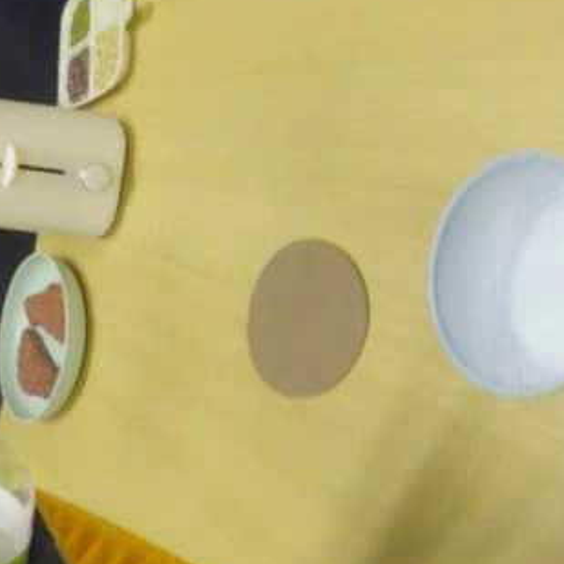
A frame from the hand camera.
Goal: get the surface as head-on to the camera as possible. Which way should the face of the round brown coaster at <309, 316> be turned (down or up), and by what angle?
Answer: turn it down by 10 degrees
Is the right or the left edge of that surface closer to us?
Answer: the right edge
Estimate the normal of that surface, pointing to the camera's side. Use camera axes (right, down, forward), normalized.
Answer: x=-0.76, y=-0.15, z=-0.63
